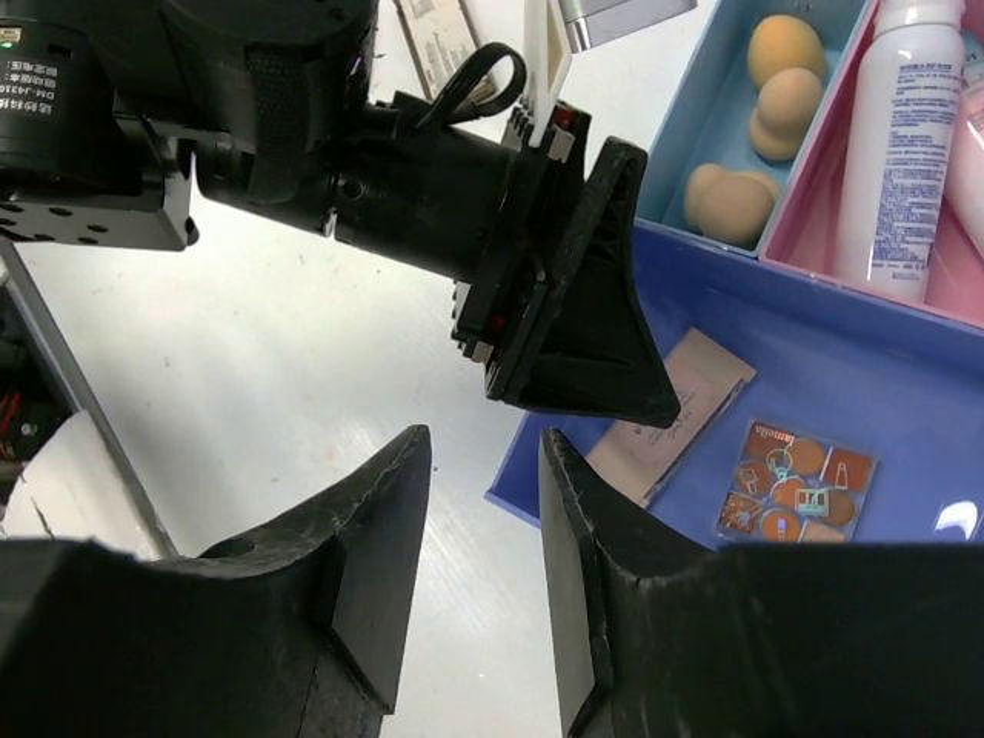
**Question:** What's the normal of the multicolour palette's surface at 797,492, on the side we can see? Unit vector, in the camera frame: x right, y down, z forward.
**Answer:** x=-0.35, y=-0.19, z=-0.92

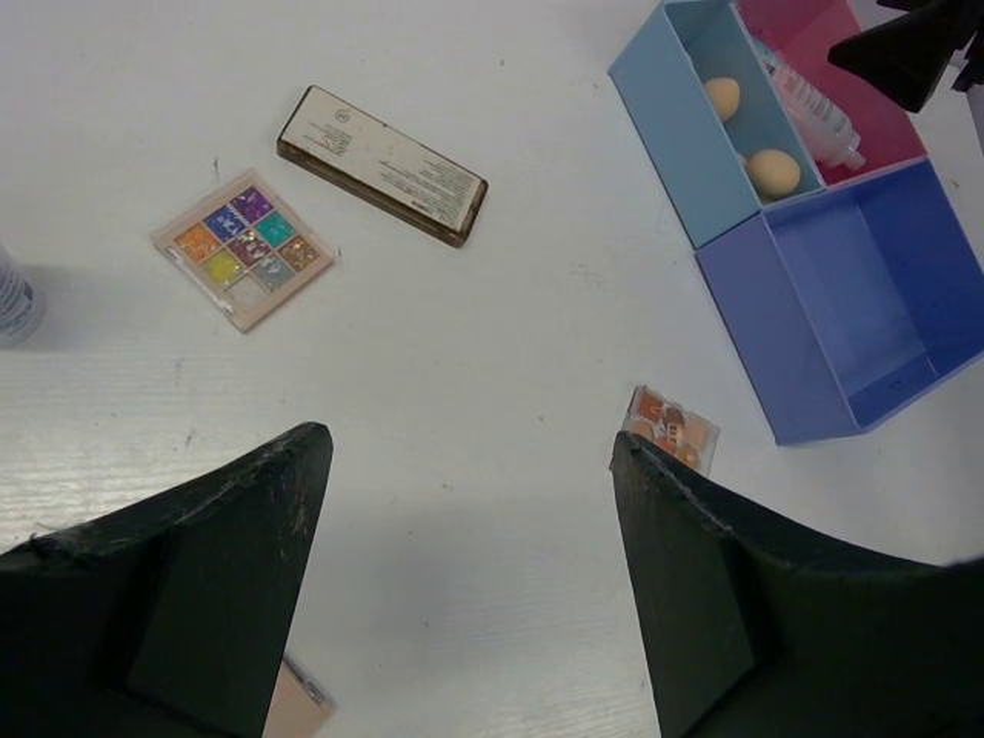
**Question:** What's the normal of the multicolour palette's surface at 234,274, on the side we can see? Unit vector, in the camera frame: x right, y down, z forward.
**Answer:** x=0.37, y=-0.22, z=-0.90

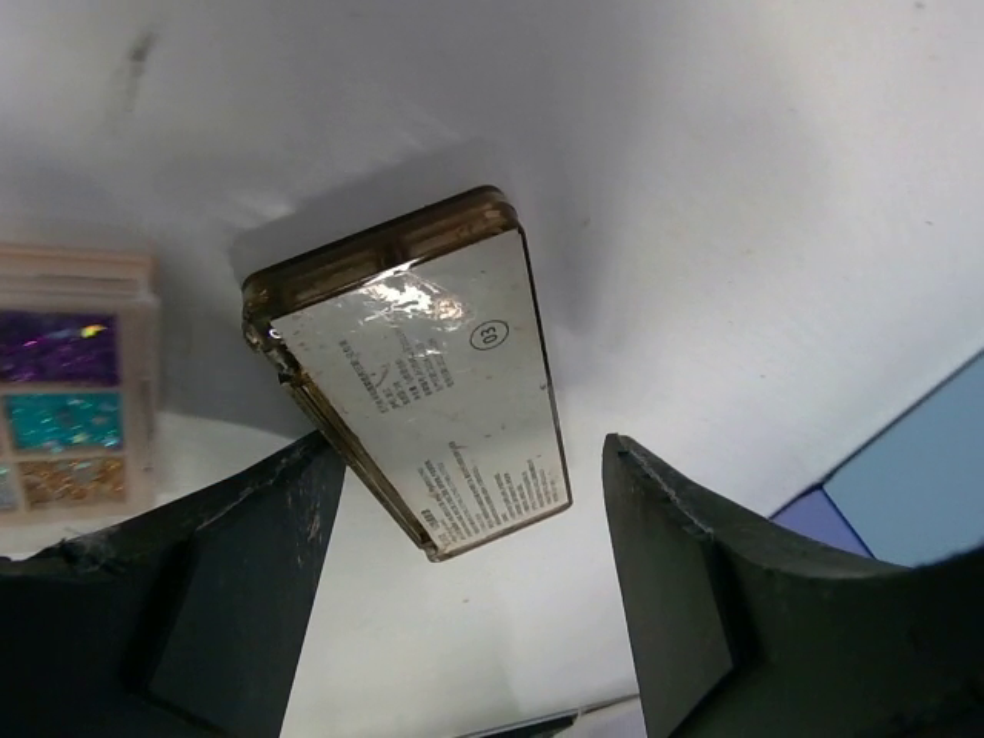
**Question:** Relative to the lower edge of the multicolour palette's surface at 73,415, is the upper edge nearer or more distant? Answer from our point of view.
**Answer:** nearer

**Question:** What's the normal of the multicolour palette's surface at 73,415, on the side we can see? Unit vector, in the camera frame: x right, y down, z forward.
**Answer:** x=0.32, y=0.74, z=-0.59

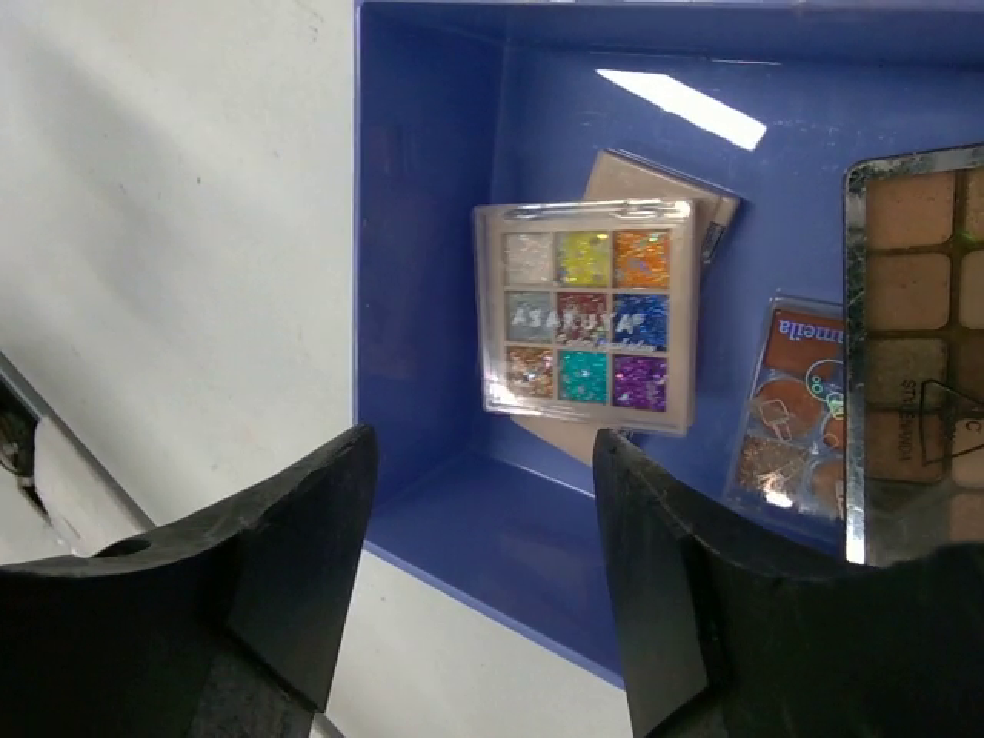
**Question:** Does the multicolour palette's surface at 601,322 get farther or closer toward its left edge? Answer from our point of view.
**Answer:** farther

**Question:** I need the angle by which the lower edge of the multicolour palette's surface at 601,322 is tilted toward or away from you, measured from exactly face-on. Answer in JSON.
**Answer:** {"direction": "away", "degrees": 10}

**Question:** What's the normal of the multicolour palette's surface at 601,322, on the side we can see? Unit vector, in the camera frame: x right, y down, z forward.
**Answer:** x=-0.54, y=0.23, z=-0.81

